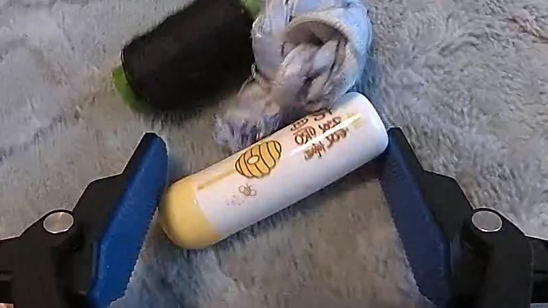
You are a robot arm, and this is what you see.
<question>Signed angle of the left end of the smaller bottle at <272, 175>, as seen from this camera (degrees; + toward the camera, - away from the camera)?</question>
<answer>-5</answer>
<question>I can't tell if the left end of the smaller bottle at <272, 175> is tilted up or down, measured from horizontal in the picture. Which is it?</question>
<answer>down</answer>
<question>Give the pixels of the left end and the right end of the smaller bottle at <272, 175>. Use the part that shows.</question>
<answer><162, 227> and <379, 116></answer>
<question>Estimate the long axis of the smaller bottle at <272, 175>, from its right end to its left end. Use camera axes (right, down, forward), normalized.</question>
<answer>[-0.88, 0.47, 0.06]</answer>
